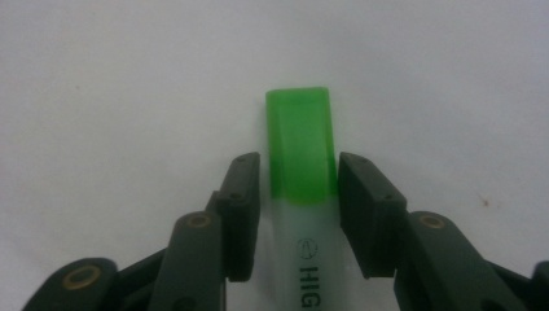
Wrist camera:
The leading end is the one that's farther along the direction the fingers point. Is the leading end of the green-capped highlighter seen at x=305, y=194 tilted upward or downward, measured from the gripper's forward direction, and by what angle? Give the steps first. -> Ends: upper x=299, y=88; lower x=311, y=310
Axis, lower to upper (right, down, forward): x=-0.04, y=-0.99, z=0.13
Fingers: x=-0.01, y=-0.29, z=0.96
Result: 66 degrees upward
